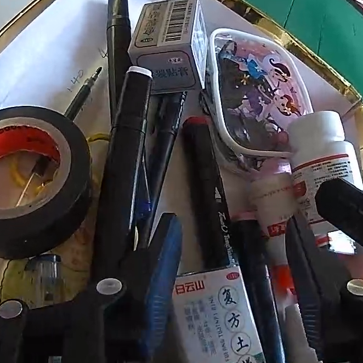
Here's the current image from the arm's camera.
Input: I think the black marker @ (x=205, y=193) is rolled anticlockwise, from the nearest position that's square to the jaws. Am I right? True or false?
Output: true
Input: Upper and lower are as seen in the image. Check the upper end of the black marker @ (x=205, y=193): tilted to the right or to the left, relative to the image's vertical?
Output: to the left
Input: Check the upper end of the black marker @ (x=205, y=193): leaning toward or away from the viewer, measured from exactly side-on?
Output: away from the viewer
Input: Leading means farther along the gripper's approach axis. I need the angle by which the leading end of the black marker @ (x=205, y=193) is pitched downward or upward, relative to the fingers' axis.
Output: upward by 48 deg
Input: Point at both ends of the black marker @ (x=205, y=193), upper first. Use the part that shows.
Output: (x=194, y=116) and (x=217, y=269)
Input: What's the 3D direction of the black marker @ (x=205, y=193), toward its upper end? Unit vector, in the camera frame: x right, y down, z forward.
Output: [-0.11, -0.93, 0.36]
